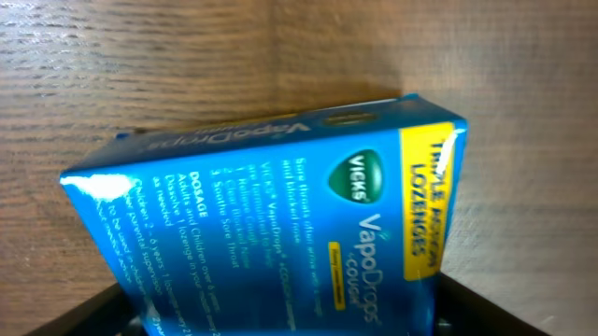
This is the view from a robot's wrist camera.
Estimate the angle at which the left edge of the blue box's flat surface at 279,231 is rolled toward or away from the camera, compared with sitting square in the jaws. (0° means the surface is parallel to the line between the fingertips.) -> away by 1 degree
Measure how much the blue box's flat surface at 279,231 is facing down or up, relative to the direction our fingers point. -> up by 4 degrees
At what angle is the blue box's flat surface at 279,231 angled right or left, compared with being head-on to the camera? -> left by 4 degrees
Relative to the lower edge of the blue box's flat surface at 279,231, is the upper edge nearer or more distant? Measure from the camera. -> nearer
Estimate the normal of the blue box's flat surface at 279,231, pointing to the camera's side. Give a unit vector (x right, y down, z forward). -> (-0.01, 0.35, -0.93)
